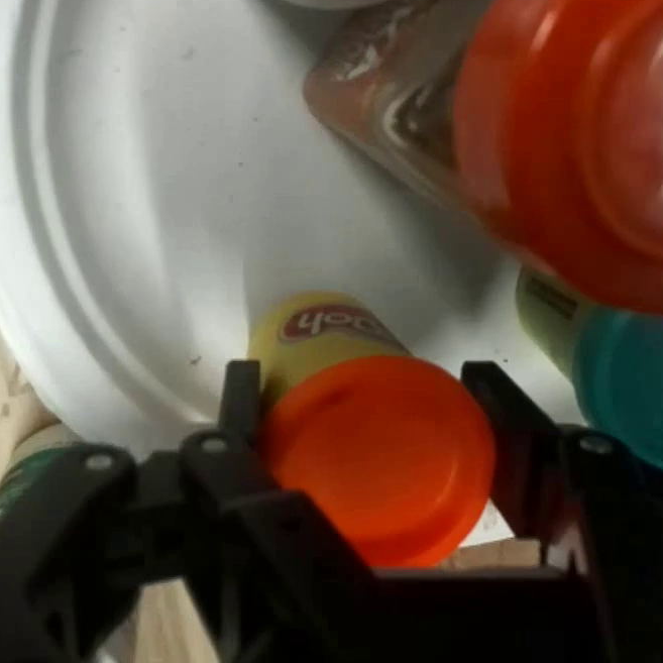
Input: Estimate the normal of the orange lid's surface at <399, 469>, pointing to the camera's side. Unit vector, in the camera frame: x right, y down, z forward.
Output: (0.13, 0.13, -0.98)
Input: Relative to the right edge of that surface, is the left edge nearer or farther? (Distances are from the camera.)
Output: Nearer
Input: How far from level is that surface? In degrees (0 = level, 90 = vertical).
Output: 14 degrees
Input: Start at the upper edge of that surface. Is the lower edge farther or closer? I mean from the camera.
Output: Farther
